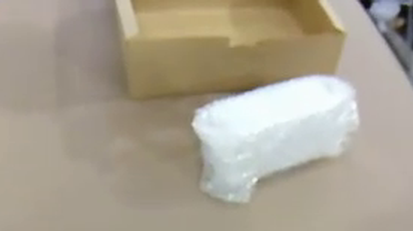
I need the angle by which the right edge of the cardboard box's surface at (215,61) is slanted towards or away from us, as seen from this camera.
away by 13°
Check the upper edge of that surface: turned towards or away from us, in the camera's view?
towards
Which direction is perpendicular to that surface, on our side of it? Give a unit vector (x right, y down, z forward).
[0.17, 0.68, -0.71]
